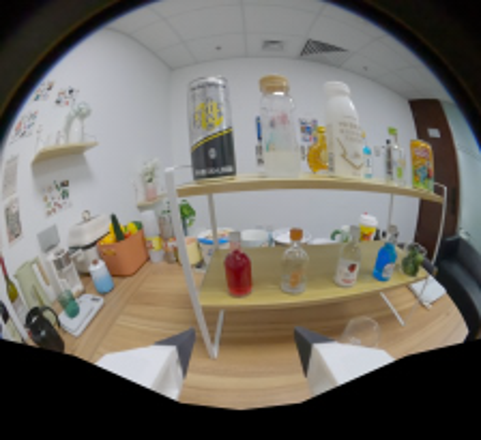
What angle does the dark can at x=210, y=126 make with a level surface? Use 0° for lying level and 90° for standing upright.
90 degrees

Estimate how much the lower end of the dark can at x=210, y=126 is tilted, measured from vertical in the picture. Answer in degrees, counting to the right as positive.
4

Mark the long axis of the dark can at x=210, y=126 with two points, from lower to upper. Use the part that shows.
x=214, y=177 and x=207, y=78

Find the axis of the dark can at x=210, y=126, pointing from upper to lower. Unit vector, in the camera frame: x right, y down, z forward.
[0.07, 0.96, 0.28]

